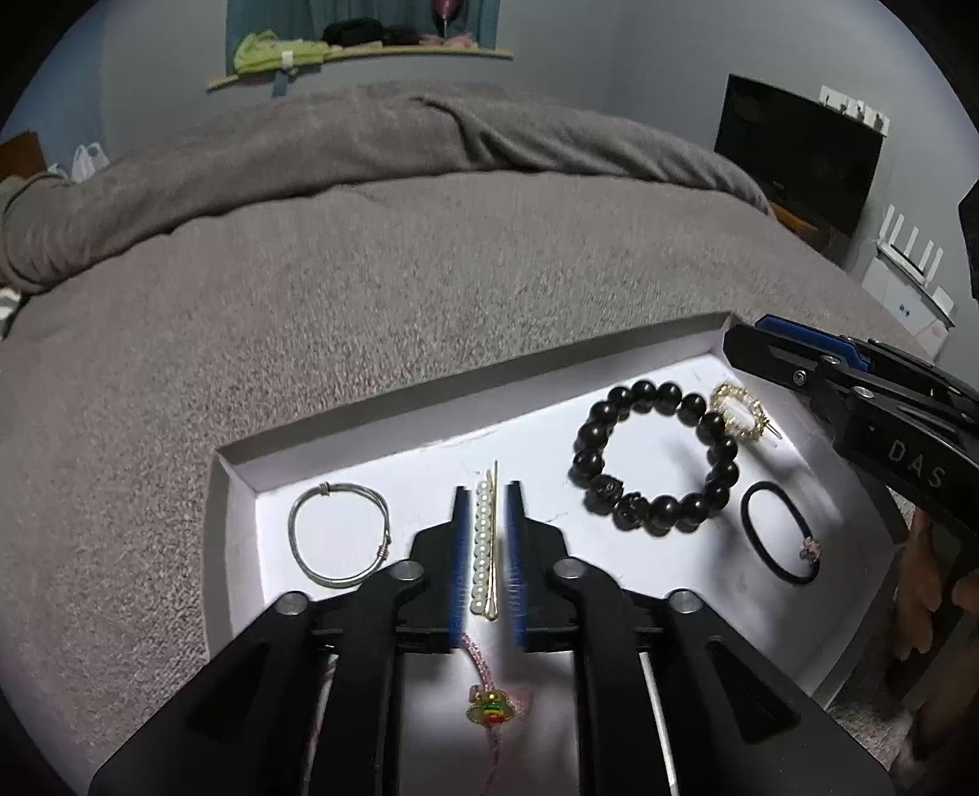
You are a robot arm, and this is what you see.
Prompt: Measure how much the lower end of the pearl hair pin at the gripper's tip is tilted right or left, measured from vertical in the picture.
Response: 0°

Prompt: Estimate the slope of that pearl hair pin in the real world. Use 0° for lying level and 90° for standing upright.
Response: 0°

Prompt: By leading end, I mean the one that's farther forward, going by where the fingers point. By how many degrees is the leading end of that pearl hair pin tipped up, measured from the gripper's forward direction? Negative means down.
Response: 34

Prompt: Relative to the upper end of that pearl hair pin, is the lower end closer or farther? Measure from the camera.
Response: Closer

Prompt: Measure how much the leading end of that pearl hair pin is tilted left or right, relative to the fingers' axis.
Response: 0°

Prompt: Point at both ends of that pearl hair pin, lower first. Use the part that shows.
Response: column 484, row 621 and column 485, row 461

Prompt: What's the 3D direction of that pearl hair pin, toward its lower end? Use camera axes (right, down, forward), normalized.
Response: x=0.00, y=0.74, z=-0.67

